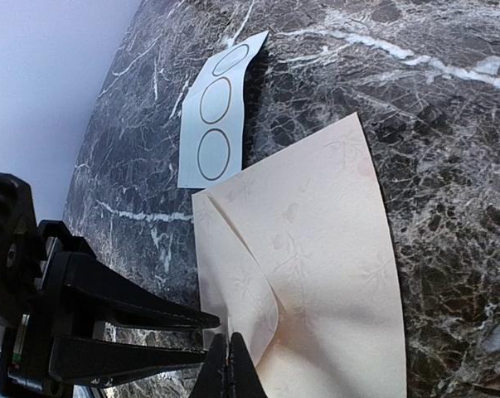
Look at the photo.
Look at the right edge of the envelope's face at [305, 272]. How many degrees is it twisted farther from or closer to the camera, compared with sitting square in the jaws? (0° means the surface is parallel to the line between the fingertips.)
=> Closer by 46 degrees
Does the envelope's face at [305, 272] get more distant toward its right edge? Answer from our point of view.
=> No
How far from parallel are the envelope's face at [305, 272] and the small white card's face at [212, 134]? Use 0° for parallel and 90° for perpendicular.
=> 11 degrees
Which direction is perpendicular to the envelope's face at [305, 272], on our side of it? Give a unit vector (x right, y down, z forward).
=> [-0.67, -0.21, -0.71]
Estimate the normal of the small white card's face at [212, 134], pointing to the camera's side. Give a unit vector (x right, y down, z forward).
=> [-0.69, -0.02, -0.72]
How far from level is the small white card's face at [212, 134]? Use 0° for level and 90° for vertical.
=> 11 degrees
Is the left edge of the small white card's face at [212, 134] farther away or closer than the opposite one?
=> Farther away
